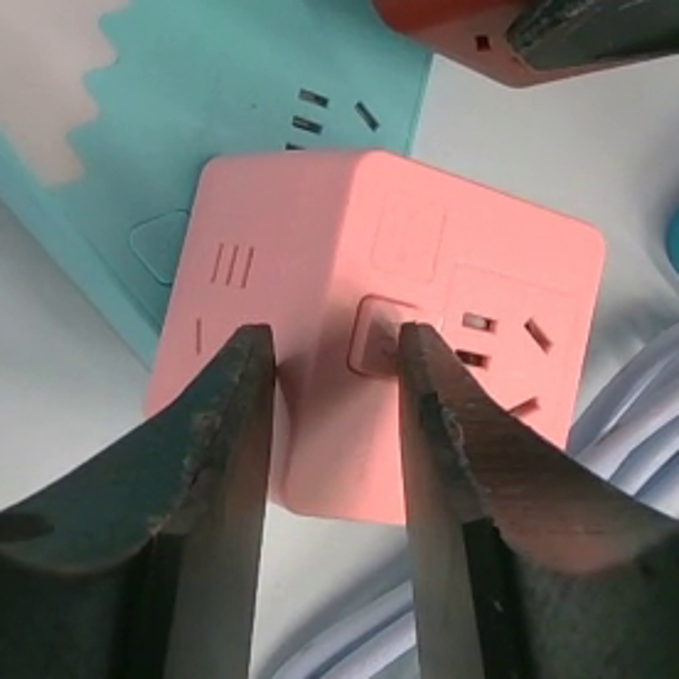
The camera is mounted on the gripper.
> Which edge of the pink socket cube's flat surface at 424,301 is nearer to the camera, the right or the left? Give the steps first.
Normal (right, down, forward): (0.51, 0.10, -0.86)
Result: the left edge
